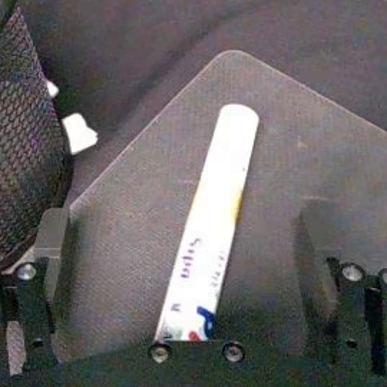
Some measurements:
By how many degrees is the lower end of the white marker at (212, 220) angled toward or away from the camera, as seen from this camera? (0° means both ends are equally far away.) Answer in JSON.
{"direction": "toward", "degrees": 26}
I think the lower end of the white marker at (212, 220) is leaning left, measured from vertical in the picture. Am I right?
yes
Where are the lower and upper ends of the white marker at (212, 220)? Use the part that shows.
(179, 348) and (242, 105)
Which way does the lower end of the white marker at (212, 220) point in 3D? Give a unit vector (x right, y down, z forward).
(-0.26, 0.85, -0.45)
